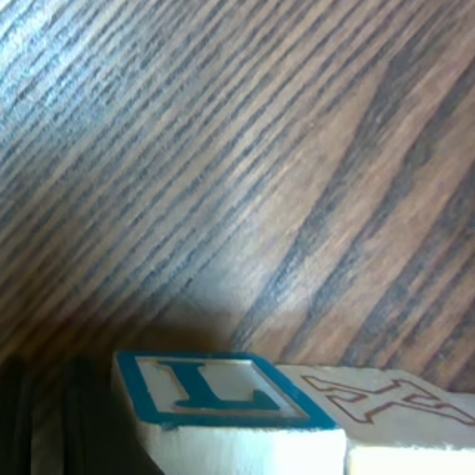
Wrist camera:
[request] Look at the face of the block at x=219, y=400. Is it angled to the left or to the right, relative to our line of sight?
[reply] to the right
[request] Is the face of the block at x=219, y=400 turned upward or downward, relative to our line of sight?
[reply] upward
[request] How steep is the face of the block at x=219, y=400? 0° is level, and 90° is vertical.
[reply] 87°
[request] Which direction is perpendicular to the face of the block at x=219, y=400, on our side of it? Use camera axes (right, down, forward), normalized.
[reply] (0.08, -0.98, -0.16)
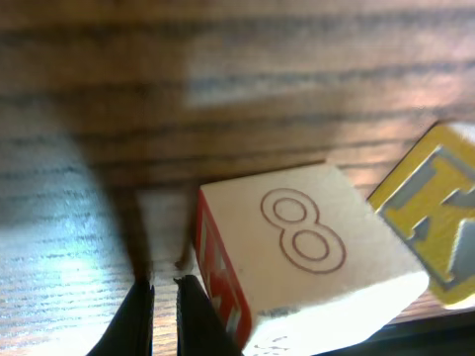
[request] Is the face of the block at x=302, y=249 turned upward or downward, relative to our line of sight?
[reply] upward
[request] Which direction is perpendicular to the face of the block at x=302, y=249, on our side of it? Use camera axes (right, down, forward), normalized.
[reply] (0.10, -0.67, -0.74)
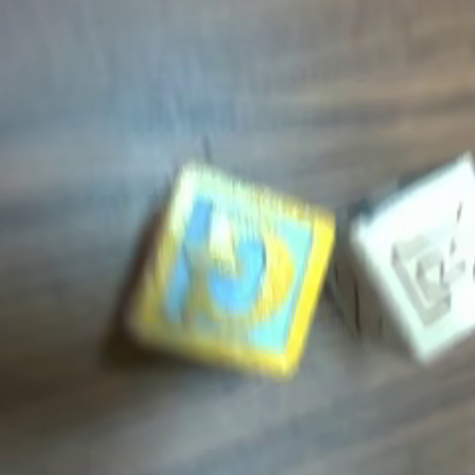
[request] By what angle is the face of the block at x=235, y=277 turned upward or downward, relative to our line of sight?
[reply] 1° upward
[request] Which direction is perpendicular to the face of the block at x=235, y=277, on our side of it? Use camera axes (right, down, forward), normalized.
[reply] (0.20, -0.07, -0.98)
